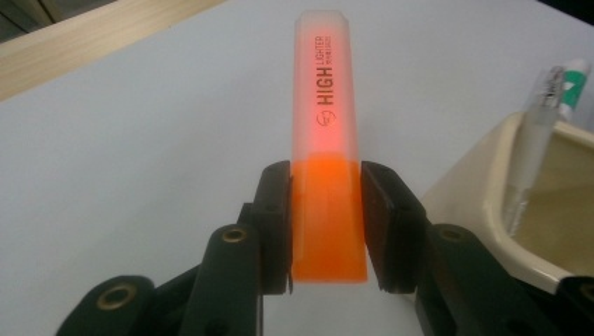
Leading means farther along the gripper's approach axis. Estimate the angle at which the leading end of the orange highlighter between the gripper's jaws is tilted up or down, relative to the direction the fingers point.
46° up
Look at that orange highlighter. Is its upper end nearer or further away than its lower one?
further away
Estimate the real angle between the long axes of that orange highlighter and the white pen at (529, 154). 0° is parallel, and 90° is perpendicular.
51°
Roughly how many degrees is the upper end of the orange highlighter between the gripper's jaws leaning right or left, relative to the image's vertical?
2° left
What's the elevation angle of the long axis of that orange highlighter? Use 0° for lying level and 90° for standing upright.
4°
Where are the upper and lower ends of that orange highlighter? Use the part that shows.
(319, 10) and (329, 282)
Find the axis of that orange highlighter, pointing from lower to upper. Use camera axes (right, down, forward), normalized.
x=0.01, y=-0.90, z=0.44
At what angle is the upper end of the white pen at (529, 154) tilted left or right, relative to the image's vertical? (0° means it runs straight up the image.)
17° right
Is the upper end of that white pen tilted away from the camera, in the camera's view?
no
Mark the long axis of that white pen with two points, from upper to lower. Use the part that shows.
(556, 67) and (504, 232)
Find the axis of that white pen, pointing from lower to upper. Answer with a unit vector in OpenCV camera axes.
x=-0.03, y=-0.91, z=-0.41
